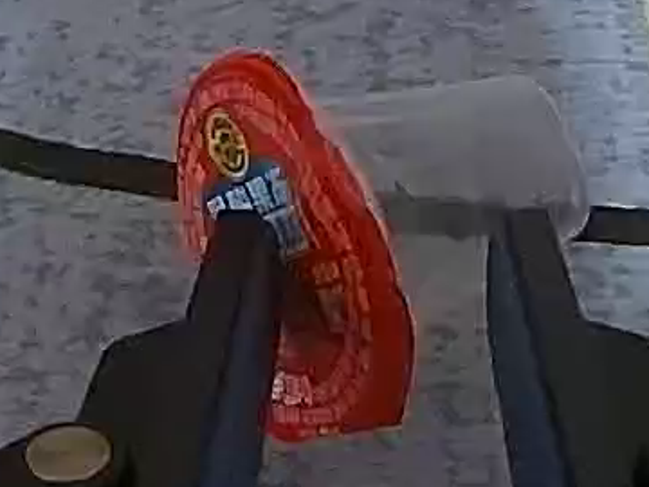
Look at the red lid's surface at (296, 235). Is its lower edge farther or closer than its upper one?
Farther

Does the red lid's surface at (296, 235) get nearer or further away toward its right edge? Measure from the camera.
Nearer

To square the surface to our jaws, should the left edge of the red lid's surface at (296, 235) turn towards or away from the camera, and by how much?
Turn it towards the camera by 45°

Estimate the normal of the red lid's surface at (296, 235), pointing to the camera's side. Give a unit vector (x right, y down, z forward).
[-0.73, 0.30, -0.61]

